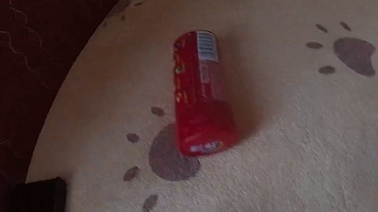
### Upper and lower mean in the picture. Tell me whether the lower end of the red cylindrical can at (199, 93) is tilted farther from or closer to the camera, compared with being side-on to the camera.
closer

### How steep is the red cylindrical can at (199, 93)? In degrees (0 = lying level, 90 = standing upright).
1°

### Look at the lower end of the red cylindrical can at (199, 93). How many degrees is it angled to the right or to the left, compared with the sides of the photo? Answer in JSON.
{"direction": "right", "degrees": 8}

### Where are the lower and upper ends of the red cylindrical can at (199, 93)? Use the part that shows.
(209, 155) and (192, 30)

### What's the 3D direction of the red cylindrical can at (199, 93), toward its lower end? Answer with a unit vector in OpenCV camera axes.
[0.11, 0.82, -0.56]

